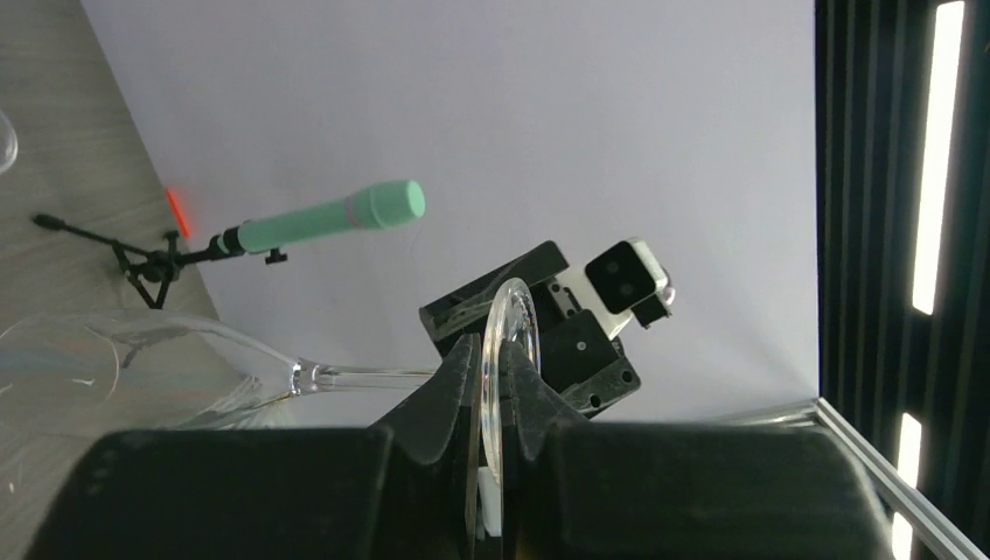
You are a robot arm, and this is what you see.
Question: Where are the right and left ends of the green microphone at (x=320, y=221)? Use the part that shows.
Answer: (x=424, y=196) and (x=204, y=250)

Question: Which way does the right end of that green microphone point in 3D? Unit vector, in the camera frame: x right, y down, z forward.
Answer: [0.93, -0.16, -0.34]

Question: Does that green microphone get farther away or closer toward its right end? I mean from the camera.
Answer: closer

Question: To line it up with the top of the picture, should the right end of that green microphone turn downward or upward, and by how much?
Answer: turn it down by 14°

